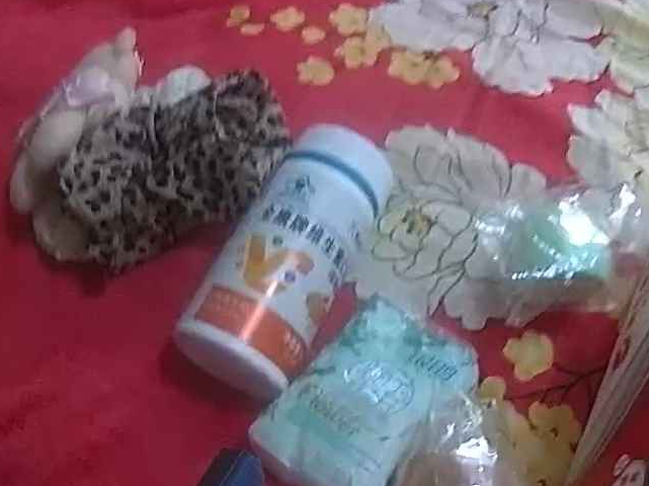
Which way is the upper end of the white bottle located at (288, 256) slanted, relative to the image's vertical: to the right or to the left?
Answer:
Right.
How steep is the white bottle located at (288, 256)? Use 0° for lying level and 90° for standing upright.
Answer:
3 deg.
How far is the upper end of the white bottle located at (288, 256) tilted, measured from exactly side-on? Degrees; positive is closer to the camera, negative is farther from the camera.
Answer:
-27
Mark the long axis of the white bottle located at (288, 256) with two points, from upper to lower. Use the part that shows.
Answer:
(362, 136) and (221, 380)
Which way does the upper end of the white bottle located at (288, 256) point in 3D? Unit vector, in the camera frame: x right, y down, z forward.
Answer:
[0.43, -0.77, 0.47]
